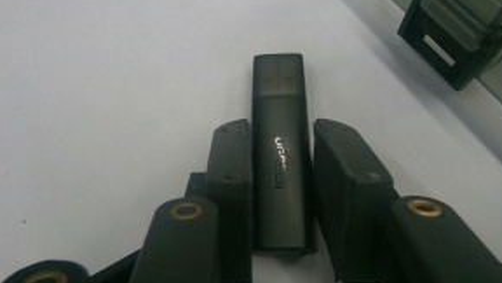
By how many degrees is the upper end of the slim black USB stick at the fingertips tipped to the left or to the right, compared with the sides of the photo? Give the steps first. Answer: Ends: upper x=278, y=54; lower x=285, y=252
Result: 2° to the left.
